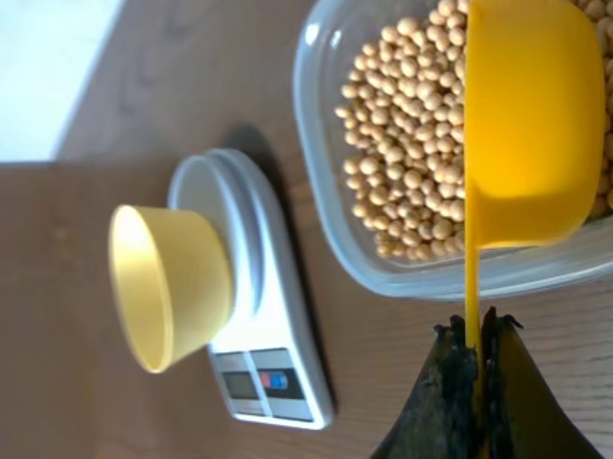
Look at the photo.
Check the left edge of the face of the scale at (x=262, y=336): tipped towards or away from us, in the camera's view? away from us
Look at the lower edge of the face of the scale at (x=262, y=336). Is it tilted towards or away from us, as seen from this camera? away from us
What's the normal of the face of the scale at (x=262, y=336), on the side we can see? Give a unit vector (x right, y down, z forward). (-0.81, 0.26, -0.52)
